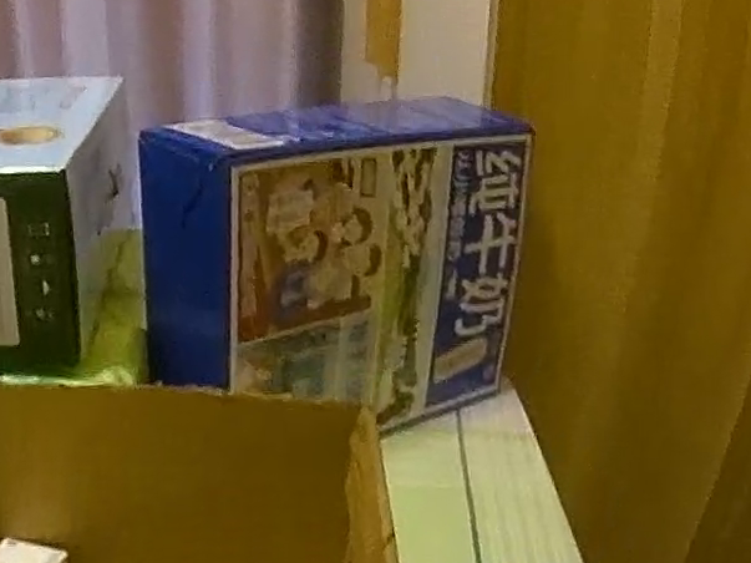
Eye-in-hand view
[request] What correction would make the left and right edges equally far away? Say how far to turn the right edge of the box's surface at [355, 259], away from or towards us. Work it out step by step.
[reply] Normal (right, down, forward): (0.68, 0.32, -0.66)
Result: Turn it towards us by 45 degrees
